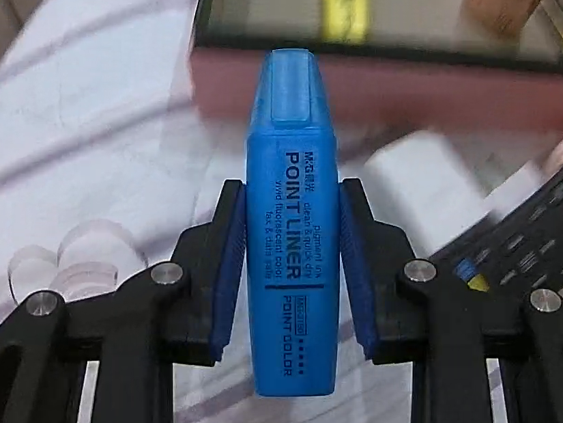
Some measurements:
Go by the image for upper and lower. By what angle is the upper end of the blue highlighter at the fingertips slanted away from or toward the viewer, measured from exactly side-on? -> 4 degrees away
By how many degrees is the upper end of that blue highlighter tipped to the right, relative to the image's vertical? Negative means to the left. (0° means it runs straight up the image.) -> -1
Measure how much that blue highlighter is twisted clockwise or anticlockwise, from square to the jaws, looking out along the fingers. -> 1 degree anticlockwise
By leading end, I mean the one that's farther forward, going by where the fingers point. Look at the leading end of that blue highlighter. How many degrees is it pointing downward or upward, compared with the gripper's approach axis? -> 52 degrees up
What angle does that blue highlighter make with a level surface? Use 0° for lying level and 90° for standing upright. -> 13 degrees
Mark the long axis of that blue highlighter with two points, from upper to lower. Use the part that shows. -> column 291, row 49 and column 295, row 397
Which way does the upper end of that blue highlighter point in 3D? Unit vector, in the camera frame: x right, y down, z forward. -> [-0.01, -1.00, 0.09]
